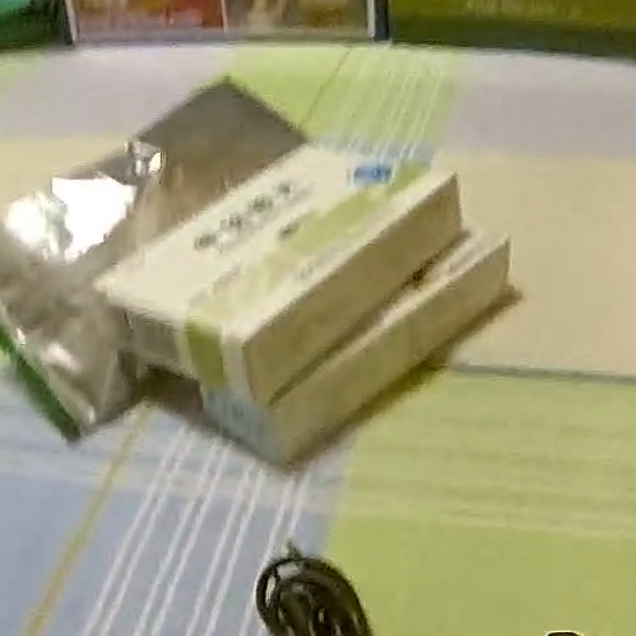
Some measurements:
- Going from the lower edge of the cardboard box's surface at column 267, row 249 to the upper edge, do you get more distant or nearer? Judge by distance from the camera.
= More distant
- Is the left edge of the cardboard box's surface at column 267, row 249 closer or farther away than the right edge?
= Farther away
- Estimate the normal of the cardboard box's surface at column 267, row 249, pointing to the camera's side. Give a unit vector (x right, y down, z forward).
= [-0.13, -0.81, -0.57]
